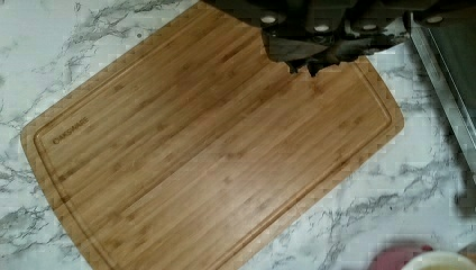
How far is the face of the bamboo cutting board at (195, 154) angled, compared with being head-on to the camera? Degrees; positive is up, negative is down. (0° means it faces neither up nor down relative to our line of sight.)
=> 5
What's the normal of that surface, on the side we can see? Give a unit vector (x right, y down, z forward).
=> (0.01, -0.15, -0.99)
